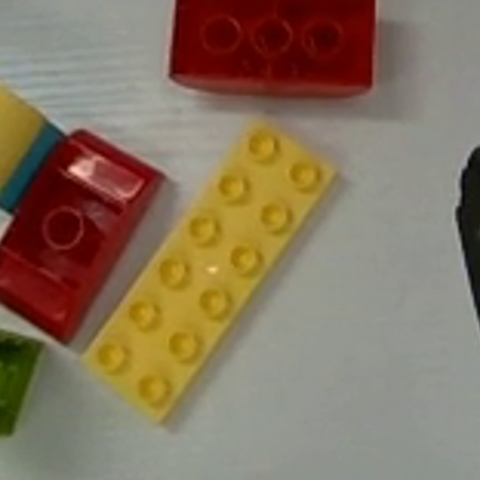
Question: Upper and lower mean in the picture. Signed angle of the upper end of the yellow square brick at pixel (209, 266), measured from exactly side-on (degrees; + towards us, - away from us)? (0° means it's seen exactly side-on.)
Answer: 0

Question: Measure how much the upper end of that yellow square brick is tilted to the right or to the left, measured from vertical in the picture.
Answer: 36 deg right

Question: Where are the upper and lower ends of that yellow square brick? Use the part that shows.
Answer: (299, 142) and (117, 393)

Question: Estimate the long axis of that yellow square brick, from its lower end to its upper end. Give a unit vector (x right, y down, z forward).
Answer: [0.59, -0.80, 0.03]

